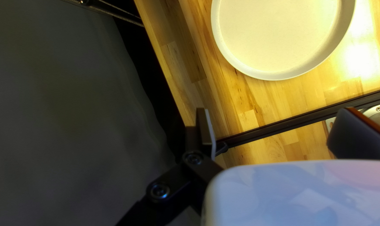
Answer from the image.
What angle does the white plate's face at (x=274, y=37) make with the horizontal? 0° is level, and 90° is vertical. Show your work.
Normal (right, down, forward): (-0.09, 0.25, -0.97)
Up: (-0.09, 0.28, -0.96)
Result: 2°
